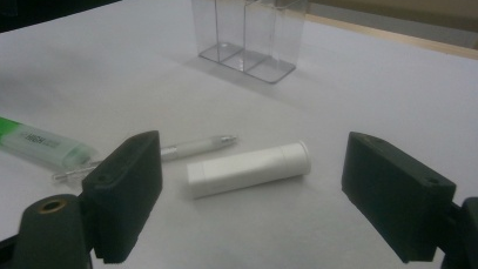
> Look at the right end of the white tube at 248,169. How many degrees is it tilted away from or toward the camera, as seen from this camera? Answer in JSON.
{"direction": "away", "degrees": 10}
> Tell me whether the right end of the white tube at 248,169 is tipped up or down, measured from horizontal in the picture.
Up
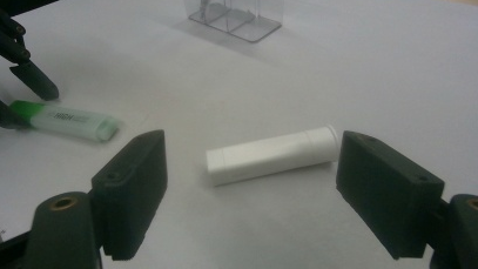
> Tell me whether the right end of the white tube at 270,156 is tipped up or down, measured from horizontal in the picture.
Up
